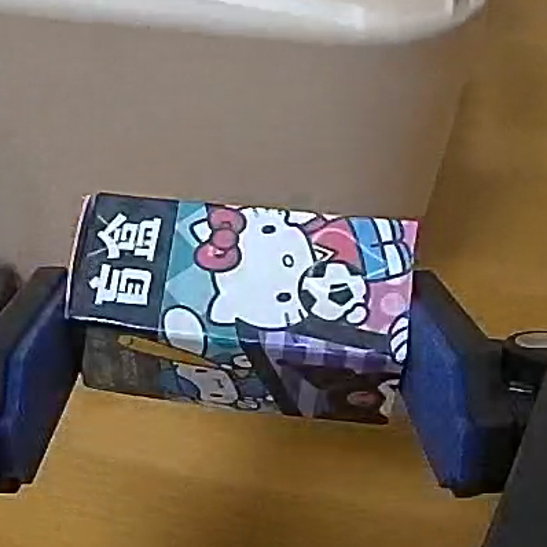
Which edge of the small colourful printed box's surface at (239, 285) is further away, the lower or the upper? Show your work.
Normal (right, down, forward): (0.05, -0.59, -0.81)
Result: the upper edge
